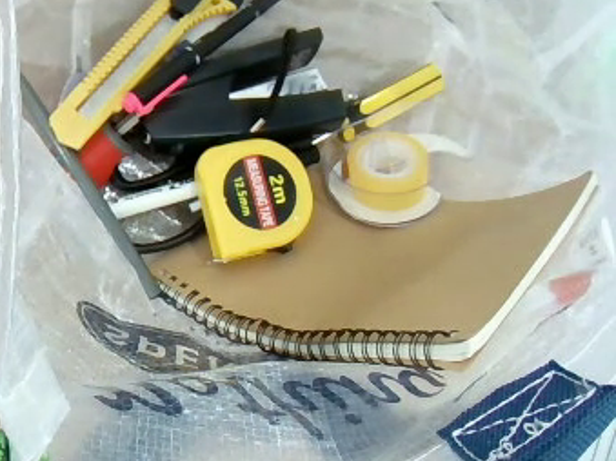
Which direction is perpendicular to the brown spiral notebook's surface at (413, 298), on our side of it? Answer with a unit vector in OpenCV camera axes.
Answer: [-0.39, -0.88, -0.26]
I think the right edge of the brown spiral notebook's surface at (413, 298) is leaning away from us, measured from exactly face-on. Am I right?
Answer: No
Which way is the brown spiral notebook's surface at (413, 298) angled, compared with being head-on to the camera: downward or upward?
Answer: Up
